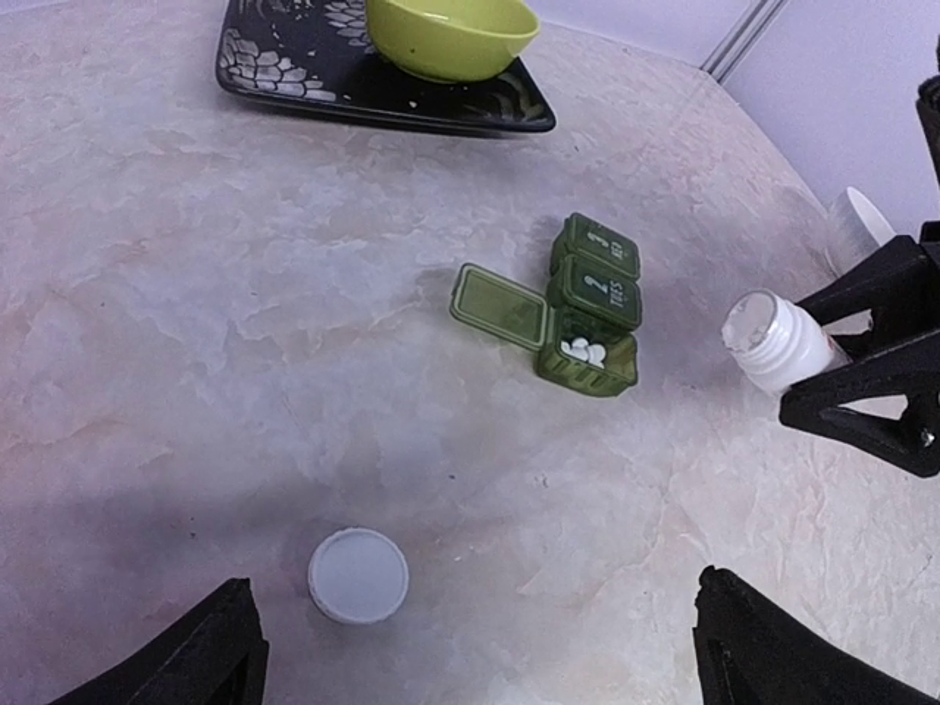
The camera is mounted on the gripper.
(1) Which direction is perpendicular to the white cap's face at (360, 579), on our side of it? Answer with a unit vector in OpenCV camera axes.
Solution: [0.37, -0.47, -0.80]
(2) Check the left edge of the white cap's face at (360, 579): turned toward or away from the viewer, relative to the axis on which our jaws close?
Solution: Toward the viewer
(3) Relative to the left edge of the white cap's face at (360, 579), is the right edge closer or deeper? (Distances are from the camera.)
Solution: Deeper
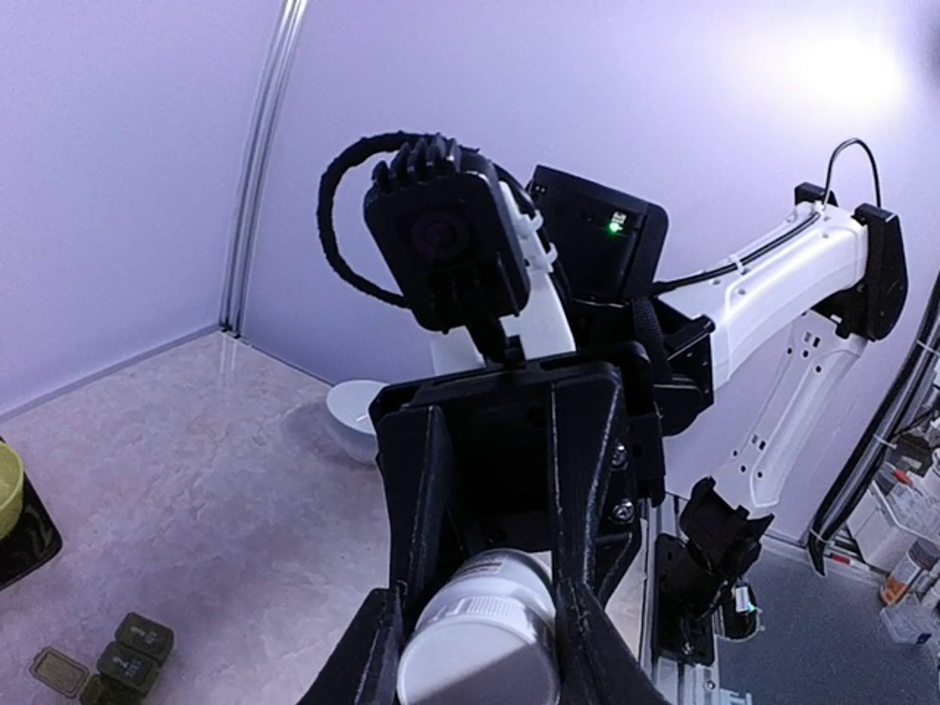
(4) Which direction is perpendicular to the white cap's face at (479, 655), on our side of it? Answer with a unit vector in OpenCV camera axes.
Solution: [-0.14, -0.27, -0.95]
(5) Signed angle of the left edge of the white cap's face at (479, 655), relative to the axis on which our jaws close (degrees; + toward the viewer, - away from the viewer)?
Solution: -7
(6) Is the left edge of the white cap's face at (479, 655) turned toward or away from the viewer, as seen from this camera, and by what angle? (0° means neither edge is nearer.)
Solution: 7° away from the viewer
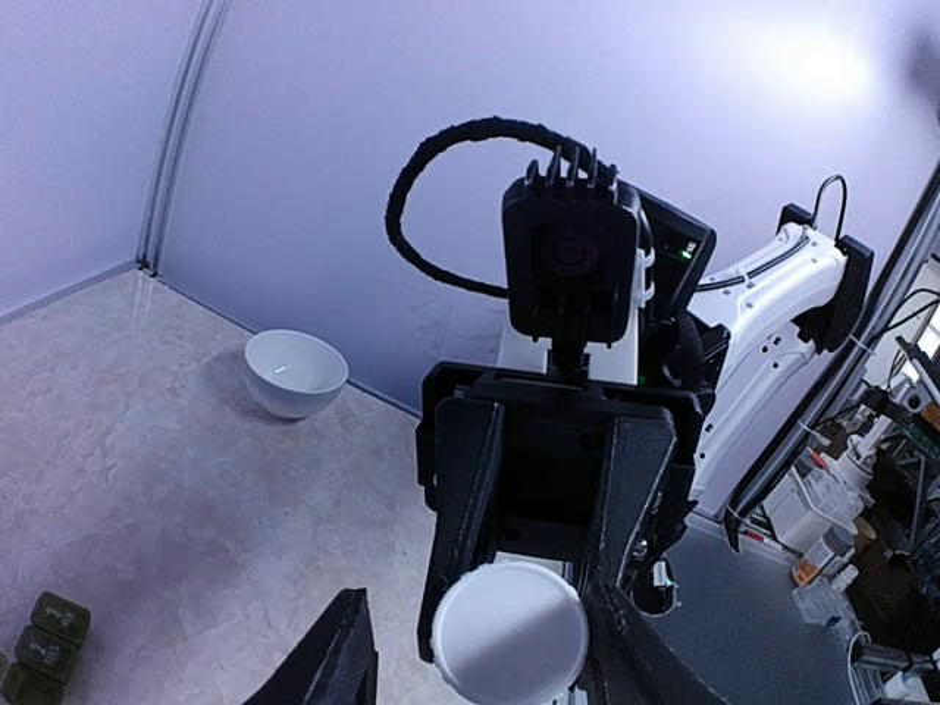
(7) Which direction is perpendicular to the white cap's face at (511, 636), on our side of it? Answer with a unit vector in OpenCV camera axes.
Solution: [-0.03, -0.52, -0.85]
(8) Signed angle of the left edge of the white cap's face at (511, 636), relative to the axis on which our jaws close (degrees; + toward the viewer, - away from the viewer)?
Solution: -1
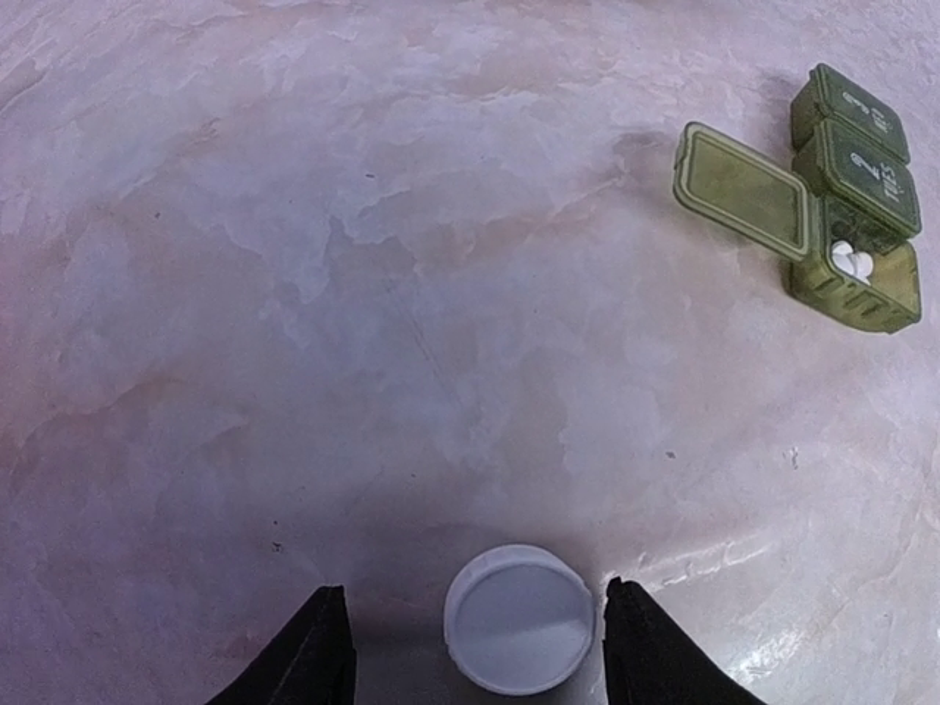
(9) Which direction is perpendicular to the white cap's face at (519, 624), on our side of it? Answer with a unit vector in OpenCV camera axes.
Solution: [0.08, -0.27, -0.96]
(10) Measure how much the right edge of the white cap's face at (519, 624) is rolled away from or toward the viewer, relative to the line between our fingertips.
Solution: 5° away from the viewer
